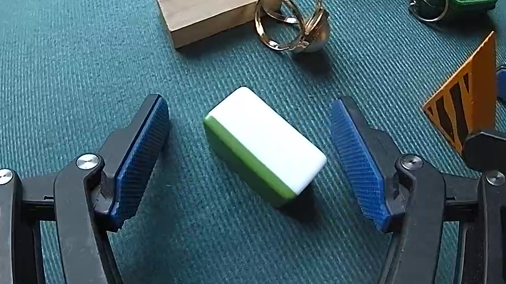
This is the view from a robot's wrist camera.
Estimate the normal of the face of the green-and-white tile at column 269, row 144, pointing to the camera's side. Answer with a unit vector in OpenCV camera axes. (-0.01, -0.26, -0.97)
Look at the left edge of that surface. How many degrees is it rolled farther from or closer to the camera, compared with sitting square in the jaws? 3 degrees farther
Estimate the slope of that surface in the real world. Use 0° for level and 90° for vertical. 5 degrees
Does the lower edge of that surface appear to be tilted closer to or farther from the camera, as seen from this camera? closer
